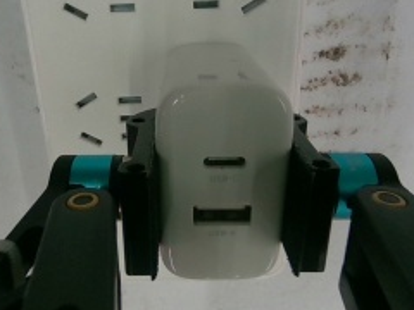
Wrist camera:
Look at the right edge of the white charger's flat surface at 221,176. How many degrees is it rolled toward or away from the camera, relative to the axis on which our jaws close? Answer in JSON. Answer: {"direction": "away", "degrees": 2}
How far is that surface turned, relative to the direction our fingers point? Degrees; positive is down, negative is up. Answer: 2
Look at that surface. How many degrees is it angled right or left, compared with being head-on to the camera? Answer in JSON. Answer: {"direction": "right", "degrees": 10}
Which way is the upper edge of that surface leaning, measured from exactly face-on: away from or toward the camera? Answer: Toward
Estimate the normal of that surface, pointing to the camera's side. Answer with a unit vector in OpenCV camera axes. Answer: [0.12, 0.42, -0.90]
